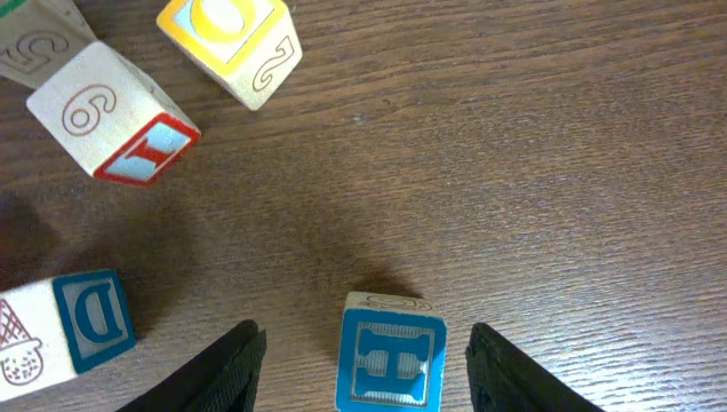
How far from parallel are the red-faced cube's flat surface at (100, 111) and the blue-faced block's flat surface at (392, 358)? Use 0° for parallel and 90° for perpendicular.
3°.
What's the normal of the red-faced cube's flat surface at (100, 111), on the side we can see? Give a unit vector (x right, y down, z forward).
(0.01, -0.04, -1.00)
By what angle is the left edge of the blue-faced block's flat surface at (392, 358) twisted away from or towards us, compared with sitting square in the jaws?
2° towards.
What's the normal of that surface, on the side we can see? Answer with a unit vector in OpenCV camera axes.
(0.04, -0.07, -1.00)
